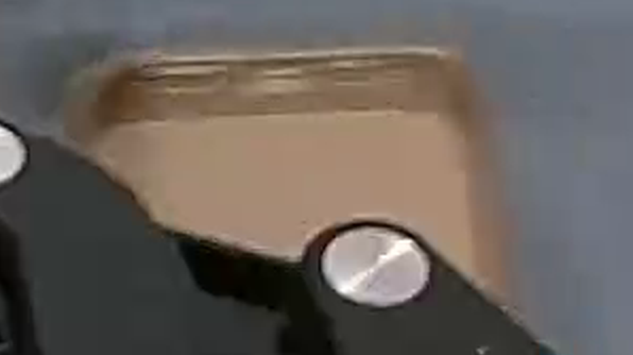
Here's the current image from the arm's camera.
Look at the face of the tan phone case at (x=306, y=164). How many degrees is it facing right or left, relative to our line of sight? Right by 15°.
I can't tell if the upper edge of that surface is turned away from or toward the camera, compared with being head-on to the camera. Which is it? Away from the camera.
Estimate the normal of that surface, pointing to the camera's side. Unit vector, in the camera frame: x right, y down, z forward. x=0.24, y=-0.40, z=-0.89
